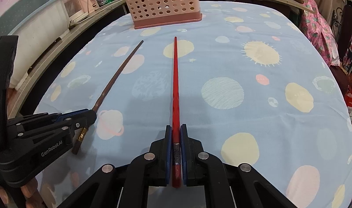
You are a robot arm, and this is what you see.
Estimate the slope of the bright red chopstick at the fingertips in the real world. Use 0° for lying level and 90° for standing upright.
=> 4°.
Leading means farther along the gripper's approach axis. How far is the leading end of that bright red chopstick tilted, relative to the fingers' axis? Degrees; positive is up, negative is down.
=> 32
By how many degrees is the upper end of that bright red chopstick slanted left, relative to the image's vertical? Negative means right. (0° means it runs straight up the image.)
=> 0
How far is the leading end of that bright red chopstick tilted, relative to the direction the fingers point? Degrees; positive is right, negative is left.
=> -1
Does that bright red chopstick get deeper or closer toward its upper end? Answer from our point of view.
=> Deeper.
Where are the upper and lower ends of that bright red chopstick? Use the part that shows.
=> [175, 36] and [176, 187]
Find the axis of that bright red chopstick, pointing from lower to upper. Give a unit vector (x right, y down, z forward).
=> [-0.01, -0.77, 0.64]
